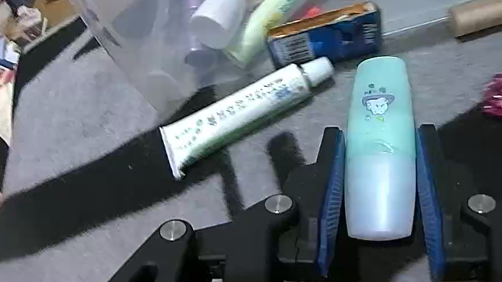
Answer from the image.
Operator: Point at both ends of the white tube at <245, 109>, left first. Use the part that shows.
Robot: <162, 156> and <330, 62>
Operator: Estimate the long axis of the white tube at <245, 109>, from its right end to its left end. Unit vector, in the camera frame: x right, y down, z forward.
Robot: (-0.86, 0.49, 0.16)
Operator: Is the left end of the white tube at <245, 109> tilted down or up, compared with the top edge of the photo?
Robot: down
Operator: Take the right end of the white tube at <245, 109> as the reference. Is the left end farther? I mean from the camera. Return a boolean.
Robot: true
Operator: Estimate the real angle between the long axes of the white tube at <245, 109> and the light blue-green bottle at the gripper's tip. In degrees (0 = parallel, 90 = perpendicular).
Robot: 57°
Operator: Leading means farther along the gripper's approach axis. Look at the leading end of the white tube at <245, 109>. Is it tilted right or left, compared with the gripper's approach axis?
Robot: right
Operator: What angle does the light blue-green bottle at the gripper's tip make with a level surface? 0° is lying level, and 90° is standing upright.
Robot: 0°
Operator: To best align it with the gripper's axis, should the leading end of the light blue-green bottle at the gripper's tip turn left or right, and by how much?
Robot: 0°
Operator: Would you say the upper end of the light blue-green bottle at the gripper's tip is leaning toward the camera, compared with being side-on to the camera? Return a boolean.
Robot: false
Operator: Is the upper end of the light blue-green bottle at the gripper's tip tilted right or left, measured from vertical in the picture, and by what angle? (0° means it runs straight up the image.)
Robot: 0°
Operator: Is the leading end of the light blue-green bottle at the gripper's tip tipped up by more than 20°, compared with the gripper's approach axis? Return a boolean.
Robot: true
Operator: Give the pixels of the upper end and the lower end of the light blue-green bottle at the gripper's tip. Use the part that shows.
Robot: <380, 56> and <378, 240>
